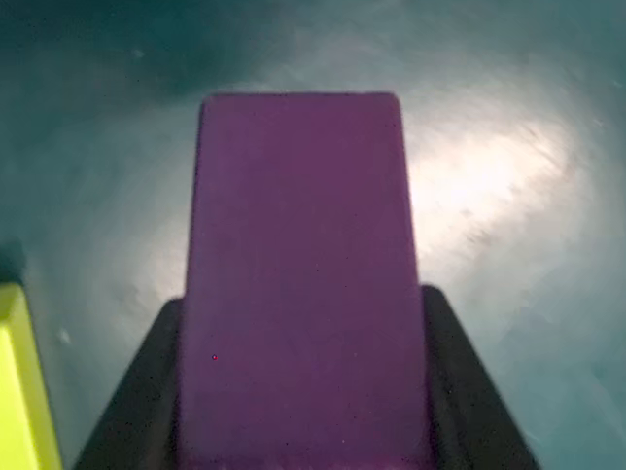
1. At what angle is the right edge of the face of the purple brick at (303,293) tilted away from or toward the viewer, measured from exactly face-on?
4 deg away from the viewer
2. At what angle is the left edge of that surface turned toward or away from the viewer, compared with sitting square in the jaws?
4 deg toward the viewer
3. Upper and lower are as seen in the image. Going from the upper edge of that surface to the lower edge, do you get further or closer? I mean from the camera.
closer
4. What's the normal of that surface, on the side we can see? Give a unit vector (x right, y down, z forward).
(0.09, -0.22, -0.97)
